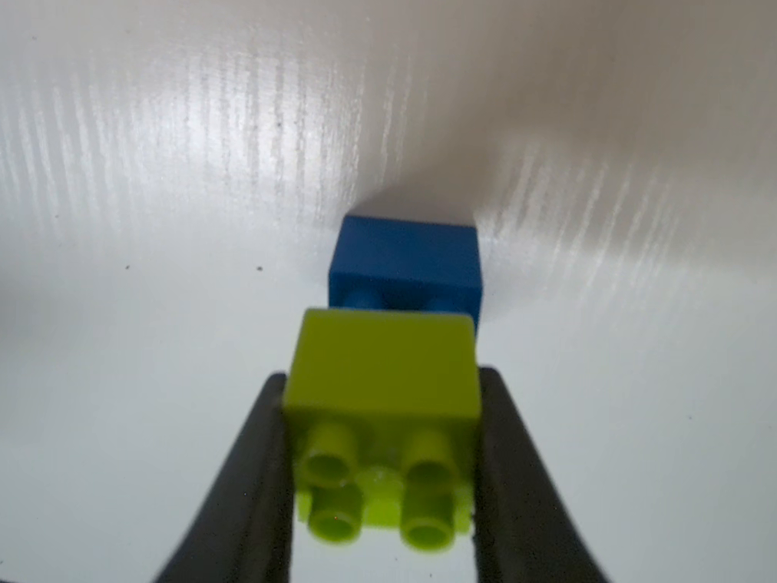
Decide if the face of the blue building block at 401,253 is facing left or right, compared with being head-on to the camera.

right

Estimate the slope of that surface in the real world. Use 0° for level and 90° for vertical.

88°

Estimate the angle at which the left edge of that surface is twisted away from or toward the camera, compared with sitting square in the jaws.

6° toward

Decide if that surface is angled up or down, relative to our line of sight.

up

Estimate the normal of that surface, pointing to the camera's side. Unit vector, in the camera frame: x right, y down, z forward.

[0.13, -0.74, -0.66]

